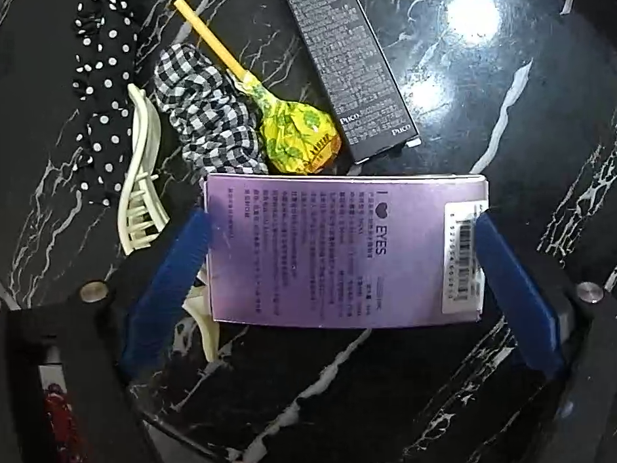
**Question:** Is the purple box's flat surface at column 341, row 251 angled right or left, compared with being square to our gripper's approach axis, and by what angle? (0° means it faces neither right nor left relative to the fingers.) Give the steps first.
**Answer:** Normal (right, down, forward): x=-0.05, y=0.17, z=-0.98
Fingers: x=0.05, y=-0.56, z=0.83
Result: 1 degree right

